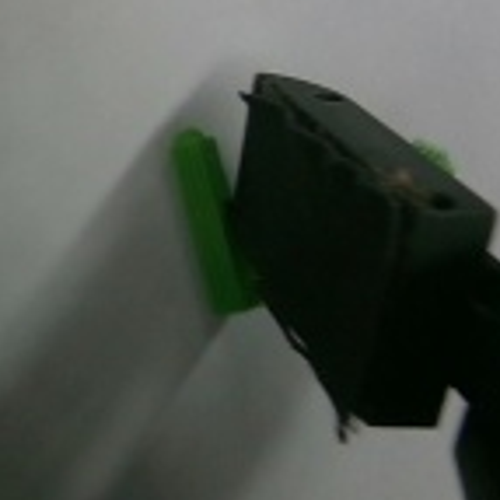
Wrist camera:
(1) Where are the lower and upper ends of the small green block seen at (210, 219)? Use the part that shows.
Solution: (233, 312) and (188, 129)
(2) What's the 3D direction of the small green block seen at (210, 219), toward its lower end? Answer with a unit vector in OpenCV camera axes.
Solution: [0.21, 0.97, 0.11]
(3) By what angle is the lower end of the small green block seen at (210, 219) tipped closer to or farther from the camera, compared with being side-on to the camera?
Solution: Farther by 4°.
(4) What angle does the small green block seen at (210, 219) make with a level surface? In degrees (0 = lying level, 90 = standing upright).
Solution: 2°.
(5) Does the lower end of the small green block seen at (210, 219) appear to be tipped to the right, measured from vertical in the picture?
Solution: Yep.
